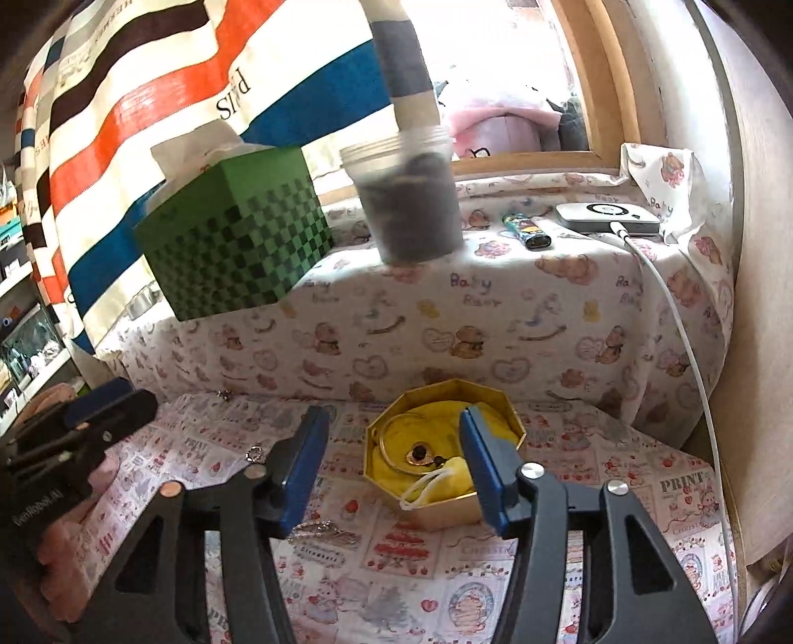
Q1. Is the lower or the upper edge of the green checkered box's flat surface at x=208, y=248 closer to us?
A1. Upper

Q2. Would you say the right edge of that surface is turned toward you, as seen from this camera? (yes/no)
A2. Yes

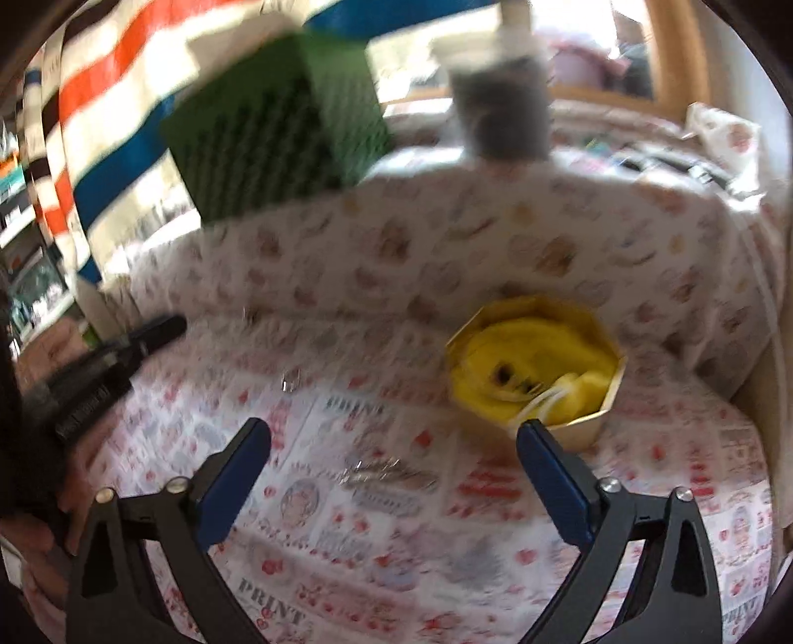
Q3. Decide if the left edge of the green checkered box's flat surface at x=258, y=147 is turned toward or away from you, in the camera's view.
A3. Away

